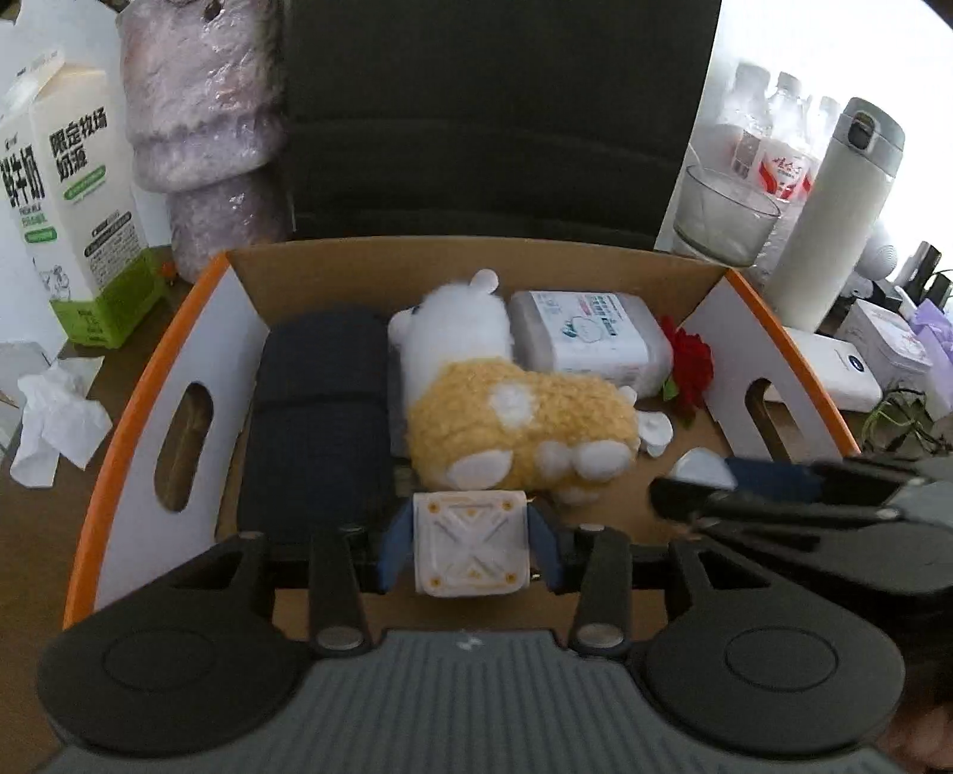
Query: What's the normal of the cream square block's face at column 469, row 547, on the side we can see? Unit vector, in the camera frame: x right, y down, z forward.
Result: (0.01, -0.28, -0.96)
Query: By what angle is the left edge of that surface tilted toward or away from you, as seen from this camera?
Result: 0 degrees.
